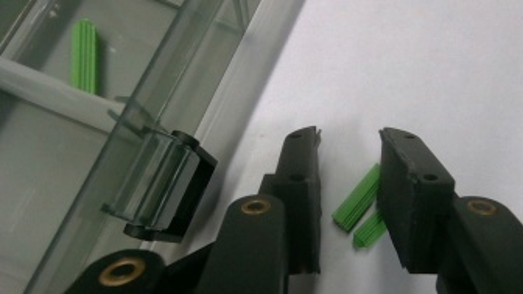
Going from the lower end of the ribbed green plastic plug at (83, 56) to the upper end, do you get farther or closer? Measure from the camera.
farther

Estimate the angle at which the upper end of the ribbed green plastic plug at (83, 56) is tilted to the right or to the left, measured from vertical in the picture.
right by 2°

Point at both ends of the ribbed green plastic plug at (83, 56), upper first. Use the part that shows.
(85, 19) and (82, 92)

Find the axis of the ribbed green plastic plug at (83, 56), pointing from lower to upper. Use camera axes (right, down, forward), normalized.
(-0.04, -0.96, 0.26)

